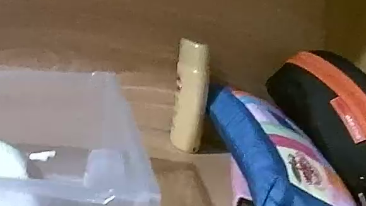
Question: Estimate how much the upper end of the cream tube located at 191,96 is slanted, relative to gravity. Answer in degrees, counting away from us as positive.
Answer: -1

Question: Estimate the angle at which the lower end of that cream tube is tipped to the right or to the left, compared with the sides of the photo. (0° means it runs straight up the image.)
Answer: left by 4°

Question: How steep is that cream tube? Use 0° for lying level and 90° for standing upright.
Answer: 87°

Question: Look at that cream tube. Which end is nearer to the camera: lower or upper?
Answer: upper

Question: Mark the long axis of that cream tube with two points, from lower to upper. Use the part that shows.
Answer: 185,153 and 193,40

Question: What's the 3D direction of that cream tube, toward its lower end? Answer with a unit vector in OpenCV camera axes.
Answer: [-0.15, 0.96, 0.26]

